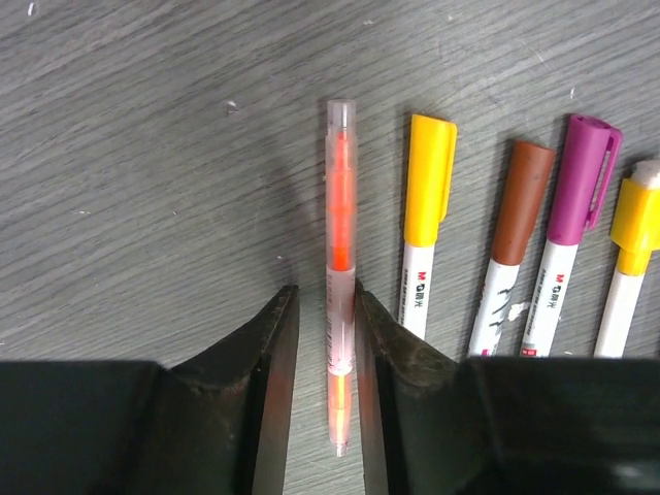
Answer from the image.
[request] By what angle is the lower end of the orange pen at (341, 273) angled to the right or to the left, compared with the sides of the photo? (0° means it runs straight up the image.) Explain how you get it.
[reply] Ends: lower (340, 455); upper (342, 100)
Result: 0°.
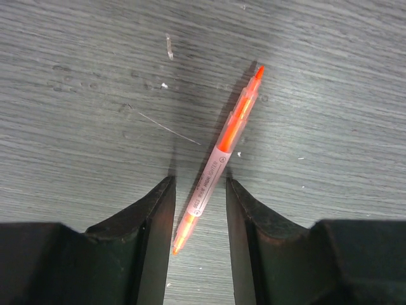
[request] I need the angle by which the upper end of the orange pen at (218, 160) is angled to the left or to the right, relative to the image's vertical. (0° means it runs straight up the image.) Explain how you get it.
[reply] Ends: upper (262, 66); lower (173, 254)
Result: To the right by 25°.
